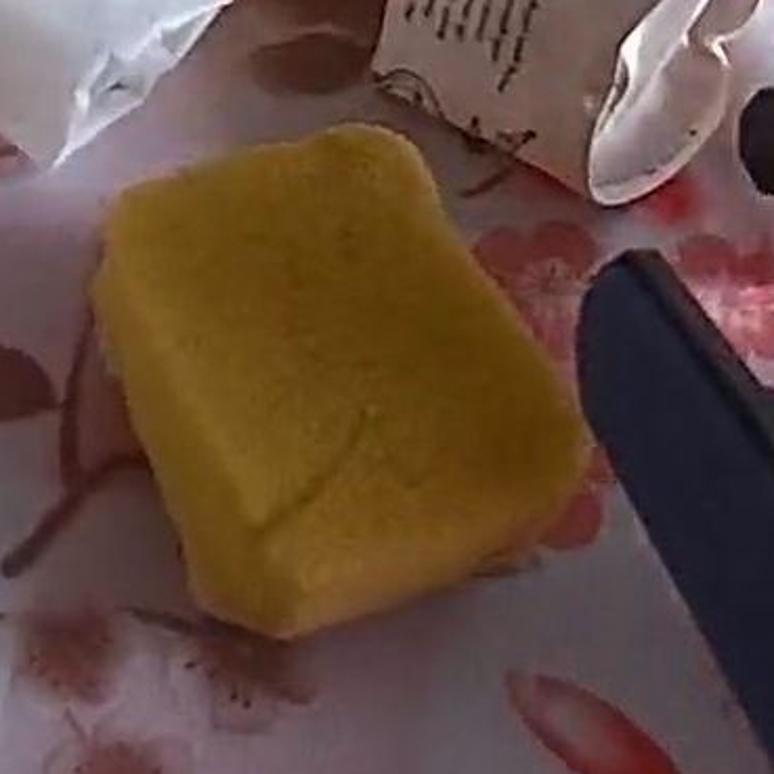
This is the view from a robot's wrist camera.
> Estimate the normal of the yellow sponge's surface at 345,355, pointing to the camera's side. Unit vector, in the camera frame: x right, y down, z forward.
[0.17, -0.50, -0.85]
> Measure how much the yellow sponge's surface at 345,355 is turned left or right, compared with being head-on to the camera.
10 deg right.
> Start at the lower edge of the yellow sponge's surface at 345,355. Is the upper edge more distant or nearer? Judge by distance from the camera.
More distant.
